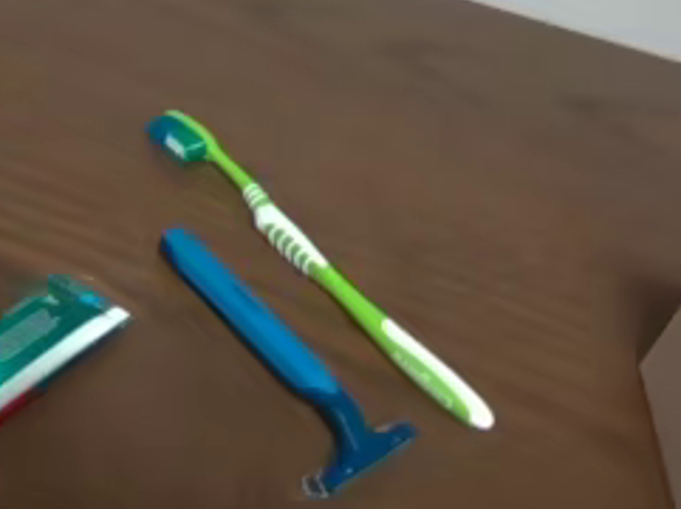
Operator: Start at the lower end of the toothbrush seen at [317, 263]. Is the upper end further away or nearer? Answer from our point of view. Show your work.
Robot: Ends: upper [165, 108]; lower [483, 432]
Axis, lower to upper (right, down, forward): (-0.65, -0.64, 0.41)
Result: further away
